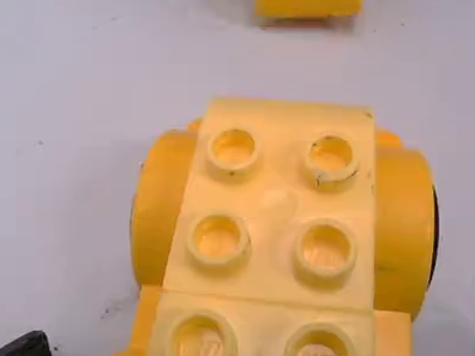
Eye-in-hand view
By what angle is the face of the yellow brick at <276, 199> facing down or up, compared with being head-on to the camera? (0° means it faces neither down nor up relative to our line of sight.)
Up by 26 deg
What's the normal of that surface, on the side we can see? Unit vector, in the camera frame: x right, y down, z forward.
x=-0.09, y=-0.48, z=-0.87
